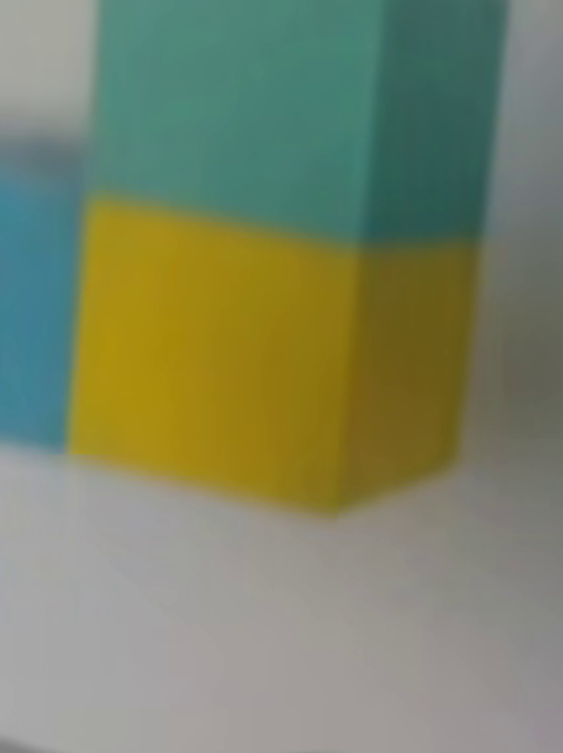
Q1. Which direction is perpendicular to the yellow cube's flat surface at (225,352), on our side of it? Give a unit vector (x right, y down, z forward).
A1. x=-0.46, y=0.19, z=-0.87

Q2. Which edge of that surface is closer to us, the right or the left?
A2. the right edge

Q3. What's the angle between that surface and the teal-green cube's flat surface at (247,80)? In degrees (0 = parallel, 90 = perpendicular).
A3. 1°

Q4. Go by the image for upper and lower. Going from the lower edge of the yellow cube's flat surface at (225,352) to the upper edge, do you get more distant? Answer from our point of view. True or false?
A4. false

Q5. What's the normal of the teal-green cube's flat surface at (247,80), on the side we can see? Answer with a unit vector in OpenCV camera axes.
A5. x=-0.46, y=0.20, z=-0.87

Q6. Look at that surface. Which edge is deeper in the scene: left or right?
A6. the left edge

